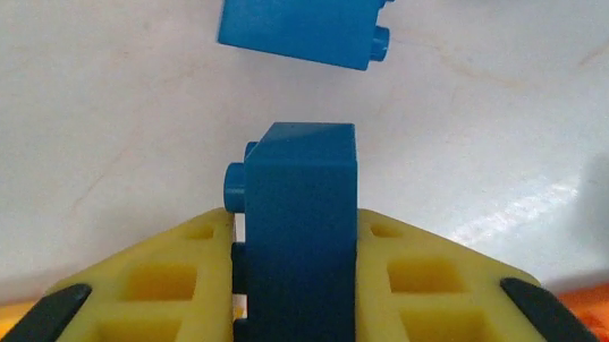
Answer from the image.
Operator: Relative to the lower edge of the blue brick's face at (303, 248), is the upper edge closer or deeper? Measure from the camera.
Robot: Closer
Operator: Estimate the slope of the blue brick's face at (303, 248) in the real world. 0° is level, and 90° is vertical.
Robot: 4°
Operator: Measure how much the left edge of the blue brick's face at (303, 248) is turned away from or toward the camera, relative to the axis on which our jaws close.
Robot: Away by 5°
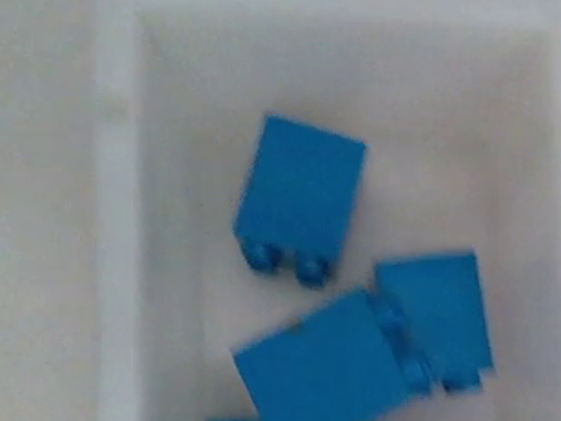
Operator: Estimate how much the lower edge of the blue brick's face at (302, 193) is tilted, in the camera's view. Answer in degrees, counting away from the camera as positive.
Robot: -18
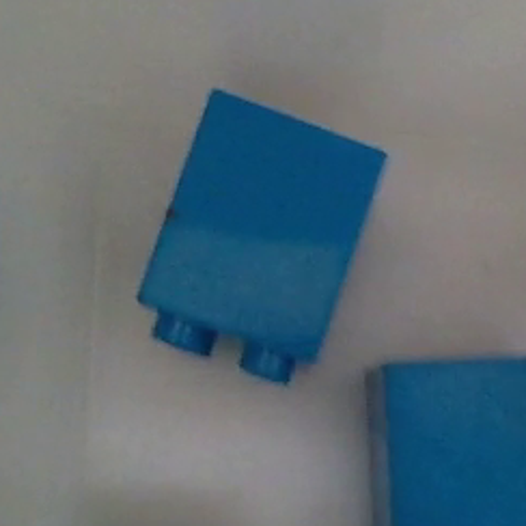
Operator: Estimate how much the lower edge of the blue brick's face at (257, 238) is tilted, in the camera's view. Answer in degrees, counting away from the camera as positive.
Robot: -10
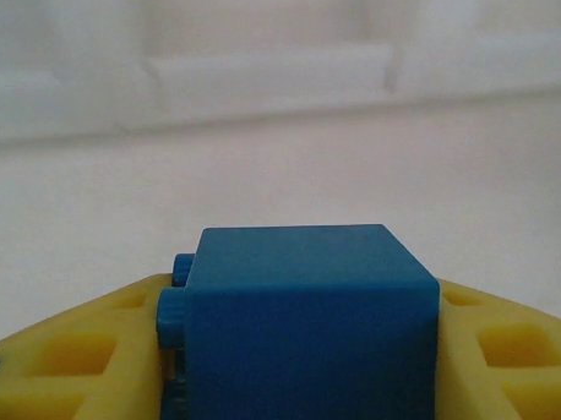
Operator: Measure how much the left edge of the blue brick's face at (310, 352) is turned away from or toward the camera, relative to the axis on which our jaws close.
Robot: Toward by 7°
